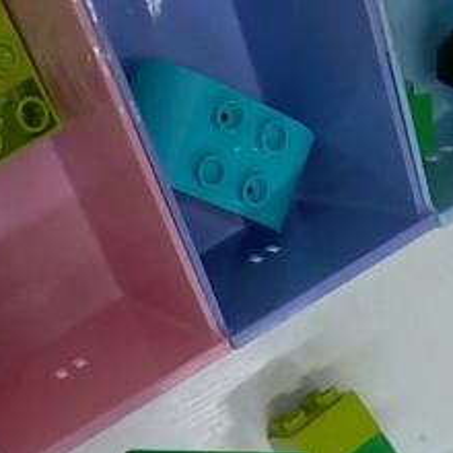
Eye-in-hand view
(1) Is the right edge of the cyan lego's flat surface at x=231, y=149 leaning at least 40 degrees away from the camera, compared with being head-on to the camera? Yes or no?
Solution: No.
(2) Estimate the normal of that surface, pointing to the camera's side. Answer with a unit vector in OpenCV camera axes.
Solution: (0.47, 0.10, -0.88)
